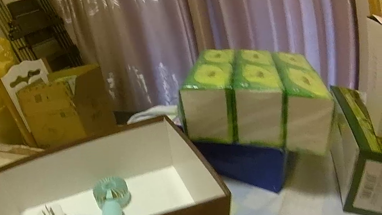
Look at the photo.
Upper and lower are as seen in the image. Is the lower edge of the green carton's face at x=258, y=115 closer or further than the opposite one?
further
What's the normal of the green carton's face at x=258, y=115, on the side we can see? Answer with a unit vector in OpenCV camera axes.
[-0.21, 0.43, -0.88]
